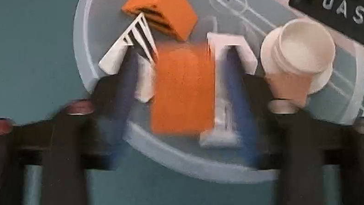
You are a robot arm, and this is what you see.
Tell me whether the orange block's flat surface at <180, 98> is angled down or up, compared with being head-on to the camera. down
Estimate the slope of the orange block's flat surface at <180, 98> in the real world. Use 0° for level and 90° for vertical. 49°
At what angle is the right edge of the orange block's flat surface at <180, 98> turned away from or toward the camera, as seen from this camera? 11° toward the camera
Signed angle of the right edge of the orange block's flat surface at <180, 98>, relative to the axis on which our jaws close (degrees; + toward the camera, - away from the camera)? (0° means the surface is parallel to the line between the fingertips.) 10
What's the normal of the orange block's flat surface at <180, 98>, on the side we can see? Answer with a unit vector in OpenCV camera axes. [-0.17, 0.40, -0.90]
